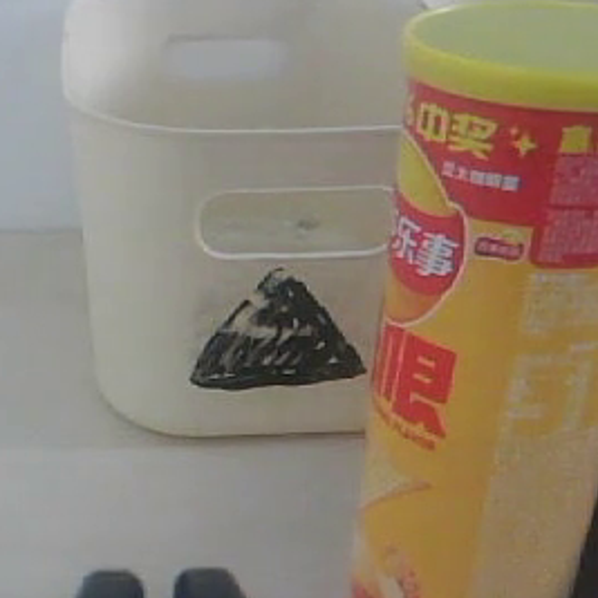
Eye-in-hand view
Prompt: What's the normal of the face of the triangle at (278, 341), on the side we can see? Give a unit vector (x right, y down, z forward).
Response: (0.15, 0.53, -0.83)

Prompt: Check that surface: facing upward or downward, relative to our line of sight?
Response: Down.

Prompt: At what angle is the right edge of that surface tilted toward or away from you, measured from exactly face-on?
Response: 9 degrees away.

